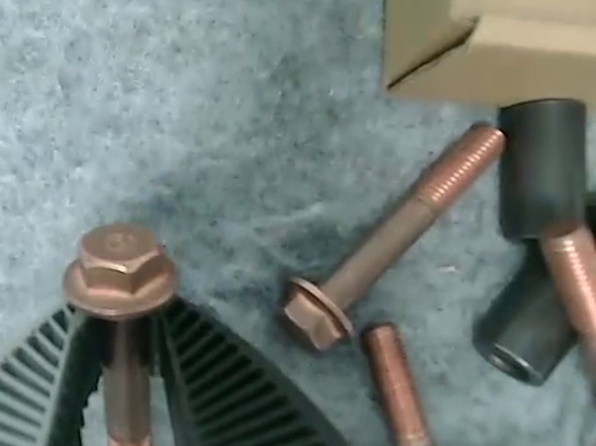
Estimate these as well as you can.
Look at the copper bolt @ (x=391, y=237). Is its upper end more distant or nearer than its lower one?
More distant.
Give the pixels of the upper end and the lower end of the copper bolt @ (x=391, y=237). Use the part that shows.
(x=497, y=129) and (x=296, y=335)
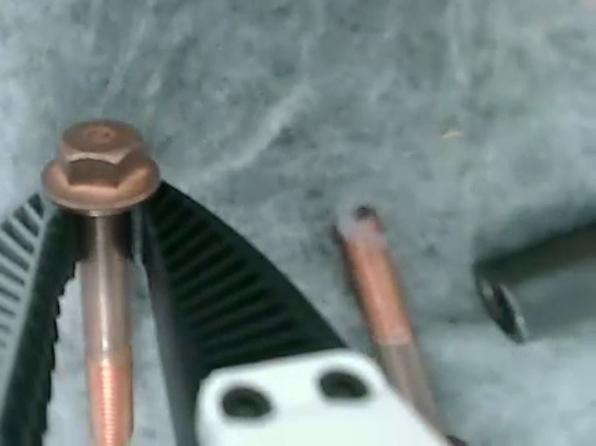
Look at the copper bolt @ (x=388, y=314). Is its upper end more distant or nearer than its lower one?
Nearer.
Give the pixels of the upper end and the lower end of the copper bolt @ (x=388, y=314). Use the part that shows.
(x=354, y=208) and (x=425, y=434)
